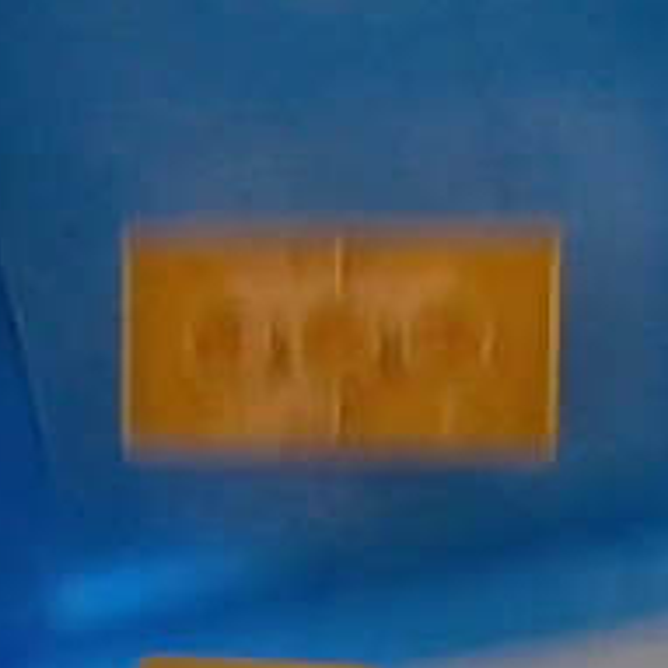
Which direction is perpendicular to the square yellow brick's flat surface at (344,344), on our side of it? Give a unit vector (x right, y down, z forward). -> (-0.05, -0.04, -1.00)
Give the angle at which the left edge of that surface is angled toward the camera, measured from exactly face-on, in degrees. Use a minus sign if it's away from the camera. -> -2
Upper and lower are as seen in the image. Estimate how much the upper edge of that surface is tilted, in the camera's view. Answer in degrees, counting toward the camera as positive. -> -2
